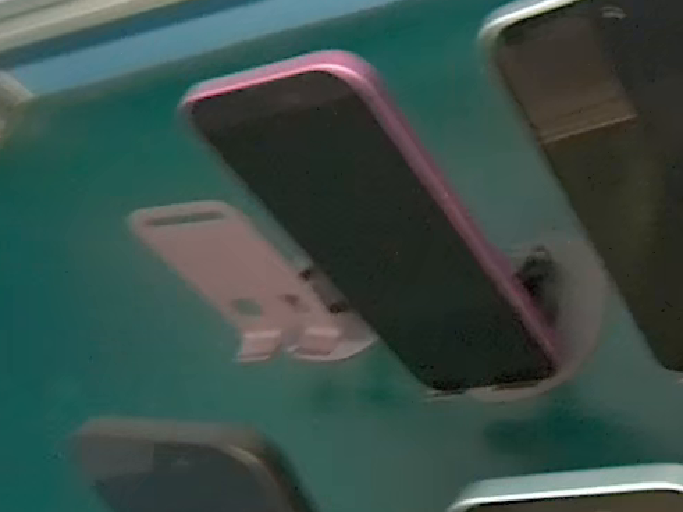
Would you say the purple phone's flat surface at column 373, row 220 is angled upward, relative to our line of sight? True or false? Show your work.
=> Normal (right, down, forward): (-0.36, 0.72, -0.59)
Result: false
